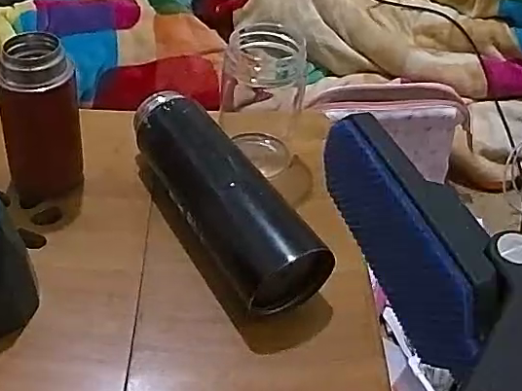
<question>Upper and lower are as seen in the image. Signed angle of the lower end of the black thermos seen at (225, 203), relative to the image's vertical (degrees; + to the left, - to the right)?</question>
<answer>-39</answer>
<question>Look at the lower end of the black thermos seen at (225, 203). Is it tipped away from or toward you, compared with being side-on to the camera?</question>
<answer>Toward</answer>
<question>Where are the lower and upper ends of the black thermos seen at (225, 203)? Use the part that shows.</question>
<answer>(306, 302) and (143, 102)</answer>
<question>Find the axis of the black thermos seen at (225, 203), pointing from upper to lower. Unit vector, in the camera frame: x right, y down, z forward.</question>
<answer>[0.54, 0.60, -0.59]</answer>
